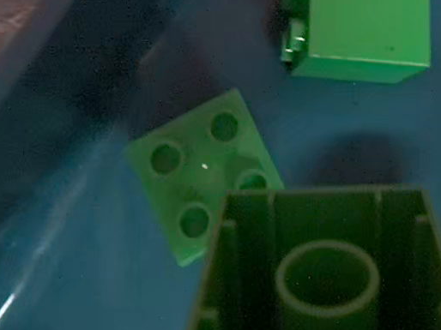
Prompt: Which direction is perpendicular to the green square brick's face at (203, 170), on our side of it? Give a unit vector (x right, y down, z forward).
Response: (-0.06, 0.00, -1.00)

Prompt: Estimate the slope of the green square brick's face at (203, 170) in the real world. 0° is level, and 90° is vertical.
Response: 7°

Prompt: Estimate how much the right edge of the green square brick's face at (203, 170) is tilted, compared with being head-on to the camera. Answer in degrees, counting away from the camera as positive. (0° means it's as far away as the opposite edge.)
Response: -5

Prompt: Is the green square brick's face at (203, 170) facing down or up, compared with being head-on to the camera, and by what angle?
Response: 1° down

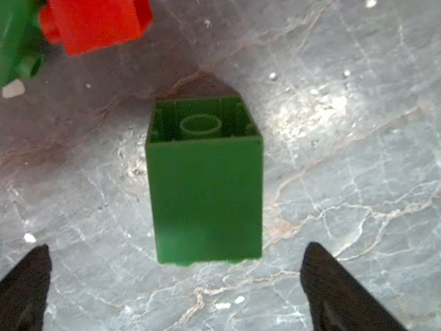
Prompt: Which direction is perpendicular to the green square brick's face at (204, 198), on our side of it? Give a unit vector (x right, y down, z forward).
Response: (0.10, 0.50, -0.86)

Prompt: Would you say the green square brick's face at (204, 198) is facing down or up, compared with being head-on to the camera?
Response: down

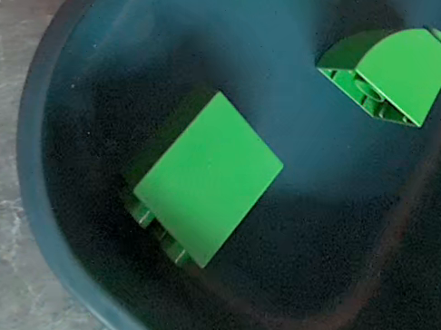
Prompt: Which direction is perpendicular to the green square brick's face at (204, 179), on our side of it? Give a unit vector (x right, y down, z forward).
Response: (0.29, 0.17, -0.94)

